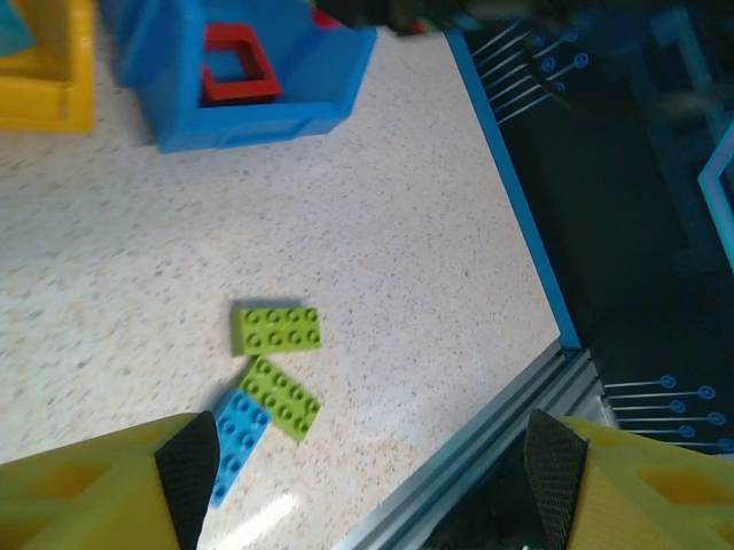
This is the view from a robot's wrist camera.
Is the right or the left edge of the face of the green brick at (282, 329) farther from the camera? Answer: Right
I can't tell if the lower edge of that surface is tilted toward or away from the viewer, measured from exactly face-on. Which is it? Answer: Toward
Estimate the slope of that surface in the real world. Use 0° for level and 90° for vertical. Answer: 2 degrees
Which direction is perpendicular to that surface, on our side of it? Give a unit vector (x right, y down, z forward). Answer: [0.62, -0.24, -0.75]
